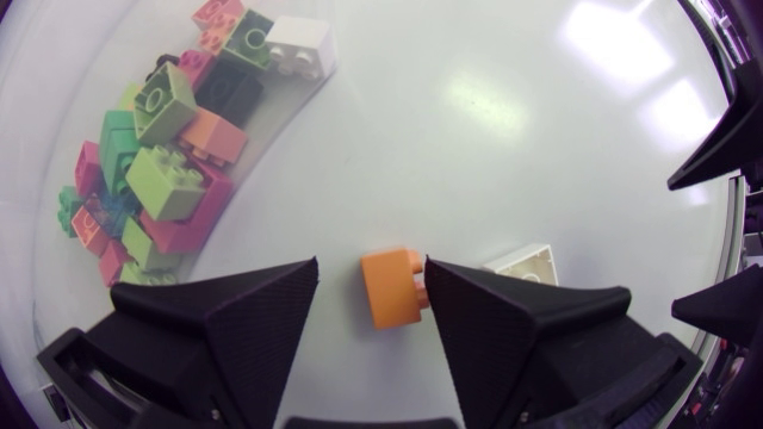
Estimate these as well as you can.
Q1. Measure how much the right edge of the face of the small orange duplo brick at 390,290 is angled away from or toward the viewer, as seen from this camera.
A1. 0°

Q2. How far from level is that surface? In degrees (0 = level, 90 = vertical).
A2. 0°

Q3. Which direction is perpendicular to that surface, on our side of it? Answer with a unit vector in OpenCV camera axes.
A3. x=-0.04, y=-0.05, z=-1.00

